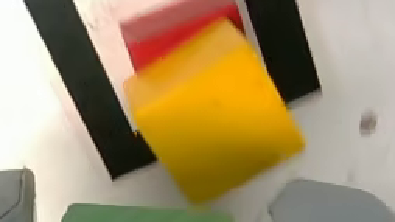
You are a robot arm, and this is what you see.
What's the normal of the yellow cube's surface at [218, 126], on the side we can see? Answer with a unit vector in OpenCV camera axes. (0.10, 0.28, -0.96)
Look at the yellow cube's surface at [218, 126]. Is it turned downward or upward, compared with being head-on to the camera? down
